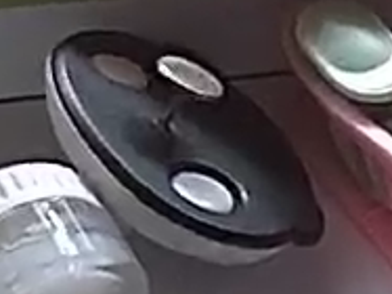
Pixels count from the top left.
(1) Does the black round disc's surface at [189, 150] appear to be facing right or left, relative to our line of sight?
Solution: Right
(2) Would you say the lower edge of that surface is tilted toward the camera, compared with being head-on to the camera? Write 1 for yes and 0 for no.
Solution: 1
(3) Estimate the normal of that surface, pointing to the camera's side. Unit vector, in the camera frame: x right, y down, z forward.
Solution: [0.46, -0.71, -0.52]
